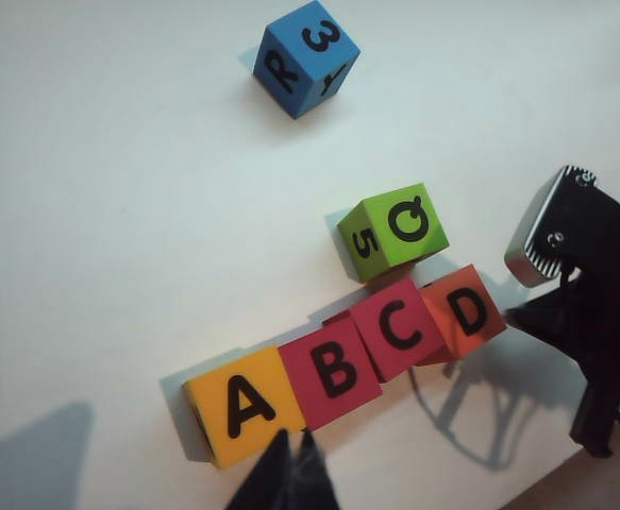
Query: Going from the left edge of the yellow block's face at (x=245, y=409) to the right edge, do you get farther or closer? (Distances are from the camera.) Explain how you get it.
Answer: Normal (right, down, forward): x=0.29, y=-0.27, z=-0.92
Result: farther
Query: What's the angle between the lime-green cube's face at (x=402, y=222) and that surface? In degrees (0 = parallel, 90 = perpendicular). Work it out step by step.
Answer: Normal (right, down, forward): x=0.29, y=-0.27, z=-0.92
Other normal: x=0.29, y=-0.27, z=-0.92
Result: 0 degrees
